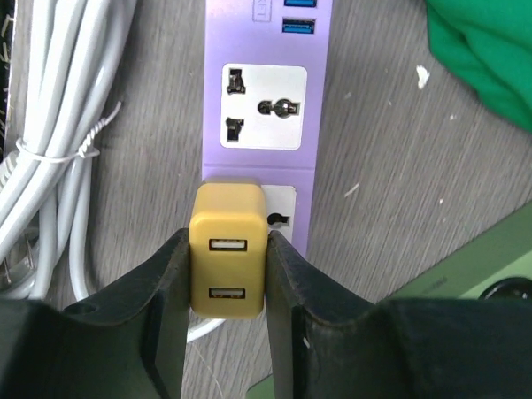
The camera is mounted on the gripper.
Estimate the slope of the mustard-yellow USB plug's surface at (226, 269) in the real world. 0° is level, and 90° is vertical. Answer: 4 degrees.
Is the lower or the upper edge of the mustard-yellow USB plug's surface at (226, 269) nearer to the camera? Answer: Upper.
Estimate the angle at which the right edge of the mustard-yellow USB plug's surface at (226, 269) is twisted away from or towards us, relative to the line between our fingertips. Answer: 0 degrees.
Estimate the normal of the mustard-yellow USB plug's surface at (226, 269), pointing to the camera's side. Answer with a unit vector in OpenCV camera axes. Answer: [0.08, 0.26, -0.96]
